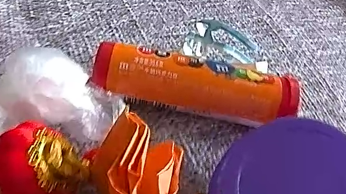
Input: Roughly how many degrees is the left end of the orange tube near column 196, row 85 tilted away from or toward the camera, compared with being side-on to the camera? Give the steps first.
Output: Ends: left column 93, row 64; right column 297, row 110
Axis, right to left (right, down, forward): x=-0.98, y=-0.21, z=-0.05
Result: 7° toward the camera.
